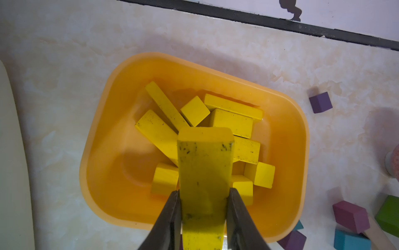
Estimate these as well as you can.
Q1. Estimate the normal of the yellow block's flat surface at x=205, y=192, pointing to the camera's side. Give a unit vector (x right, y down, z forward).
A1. x=-0.01, y=0.40, z=-0.92

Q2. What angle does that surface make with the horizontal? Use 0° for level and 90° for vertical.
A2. 31 degrees

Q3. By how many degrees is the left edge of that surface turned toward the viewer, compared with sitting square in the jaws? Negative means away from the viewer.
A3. 0

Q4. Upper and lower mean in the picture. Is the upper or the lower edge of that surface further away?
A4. The lower edge

